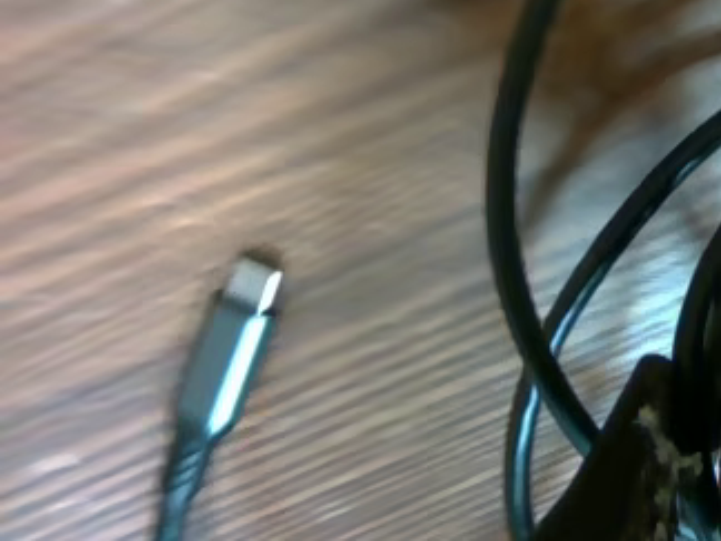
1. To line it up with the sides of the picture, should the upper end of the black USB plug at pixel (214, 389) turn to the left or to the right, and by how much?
Turn it 19° to the left
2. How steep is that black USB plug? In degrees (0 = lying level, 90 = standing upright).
0°
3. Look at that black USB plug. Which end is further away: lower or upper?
The lower end
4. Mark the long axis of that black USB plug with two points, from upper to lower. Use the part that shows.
(259, 258) and (160, 539)
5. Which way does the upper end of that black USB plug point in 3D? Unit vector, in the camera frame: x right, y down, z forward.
[0.26, -0.78, -0.57]
